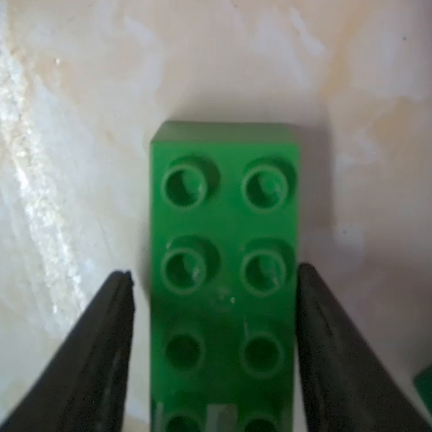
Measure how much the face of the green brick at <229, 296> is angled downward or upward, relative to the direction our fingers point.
24° up

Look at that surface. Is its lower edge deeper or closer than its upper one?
Deeper

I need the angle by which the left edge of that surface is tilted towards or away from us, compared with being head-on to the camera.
4° towards

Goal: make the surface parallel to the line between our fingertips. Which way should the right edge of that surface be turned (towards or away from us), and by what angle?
Turn it 2° towards us

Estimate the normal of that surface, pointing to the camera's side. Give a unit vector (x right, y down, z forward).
(0.03, 0.36, -0.93)

